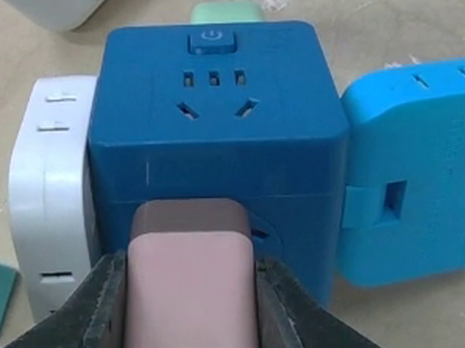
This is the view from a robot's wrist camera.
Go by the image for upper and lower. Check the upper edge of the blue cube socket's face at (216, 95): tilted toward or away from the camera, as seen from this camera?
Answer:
Away.
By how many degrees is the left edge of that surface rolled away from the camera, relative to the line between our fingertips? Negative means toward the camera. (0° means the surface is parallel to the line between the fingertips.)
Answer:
2
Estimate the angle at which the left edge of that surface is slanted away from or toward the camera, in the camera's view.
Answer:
Away by 2°.
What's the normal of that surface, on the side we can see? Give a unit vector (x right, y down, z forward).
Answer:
[-0.01, -0.74, -0.67]
